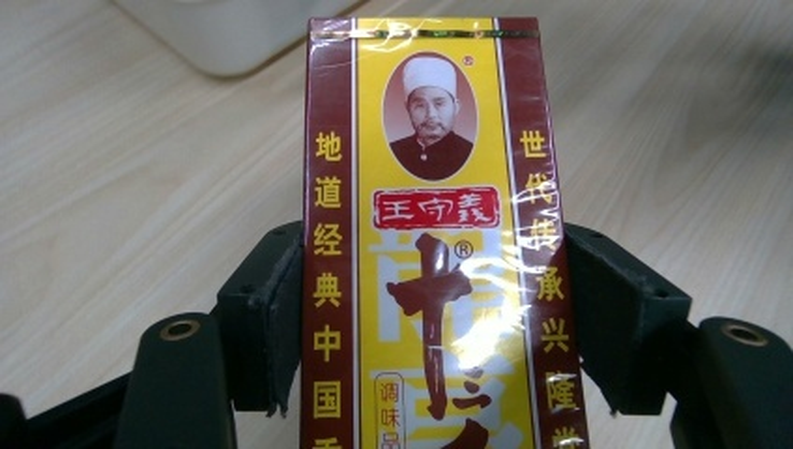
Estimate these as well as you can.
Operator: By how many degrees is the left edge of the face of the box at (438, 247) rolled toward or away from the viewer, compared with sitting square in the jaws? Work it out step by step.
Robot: Normal (right, down, forward): x=0.02, y=-0.26, z=-0.97
Line between the fingertips: x=1.00, y=0.00, z=0.00
Result: 1 degree toward the viewer
